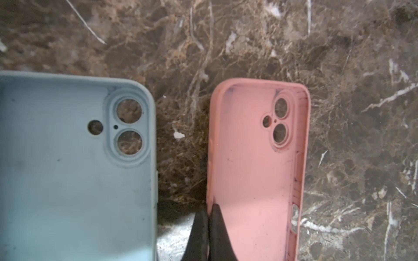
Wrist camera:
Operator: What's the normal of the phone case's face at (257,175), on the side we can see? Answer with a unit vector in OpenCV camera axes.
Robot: x=0.34, y=0.08, z=-0.94
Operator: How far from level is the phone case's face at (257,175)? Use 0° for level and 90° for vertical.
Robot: 2 degrees.
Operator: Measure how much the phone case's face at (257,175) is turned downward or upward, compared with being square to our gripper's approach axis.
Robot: 22 degrees up.
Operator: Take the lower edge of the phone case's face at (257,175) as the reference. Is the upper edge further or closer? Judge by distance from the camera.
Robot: Closer.
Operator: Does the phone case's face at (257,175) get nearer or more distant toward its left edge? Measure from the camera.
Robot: Nearer.
